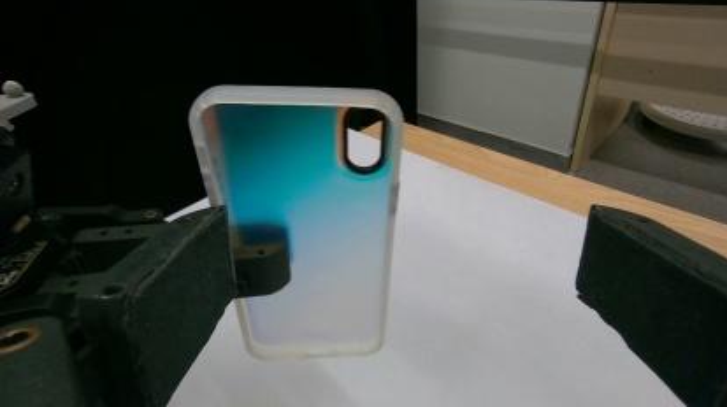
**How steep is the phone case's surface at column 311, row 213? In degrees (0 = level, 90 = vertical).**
88 degrees

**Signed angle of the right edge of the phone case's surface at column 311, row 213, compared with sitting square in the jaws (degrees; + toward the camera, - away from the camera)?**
-1

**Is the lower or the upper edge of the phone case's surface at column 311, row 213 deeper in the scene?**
lower

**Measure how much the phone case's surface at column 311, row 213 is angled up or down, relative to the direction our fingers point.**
16 degrees down

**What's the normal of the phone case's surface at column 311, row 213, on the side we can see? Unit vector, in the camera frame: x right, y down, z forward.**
[0.01, 0.56, -0.83]

